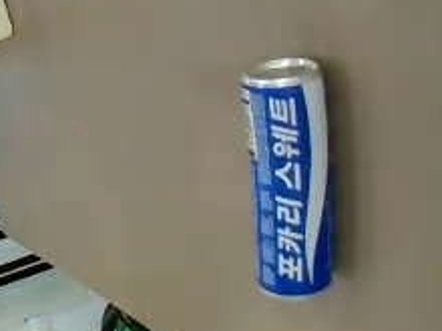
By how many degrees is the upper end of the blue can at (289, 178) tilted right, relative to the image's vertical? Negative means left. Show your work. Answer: Ends: upper (275, 59); lower (295, 298)
Result: -5
